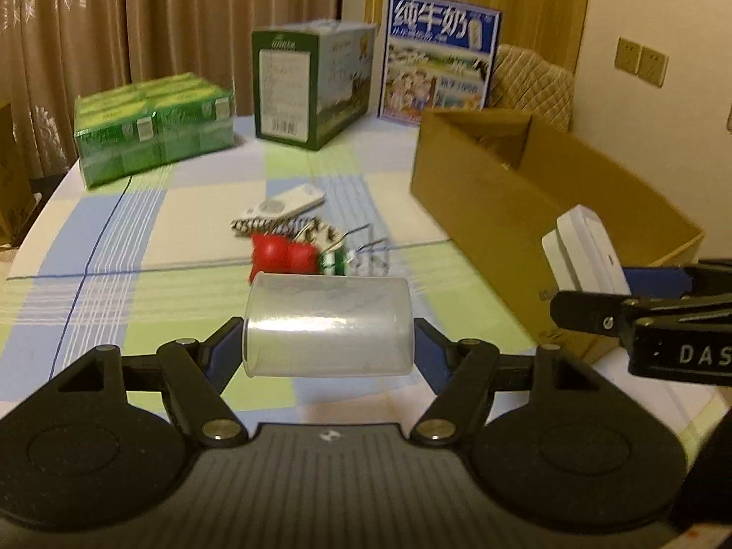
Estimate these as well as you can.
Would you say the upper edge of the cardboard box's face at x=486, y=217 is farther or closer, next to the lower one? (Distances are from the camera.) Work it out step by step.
Normal (right, down, forward): (-0.93, 0.20, -0.30)
Result: Closer
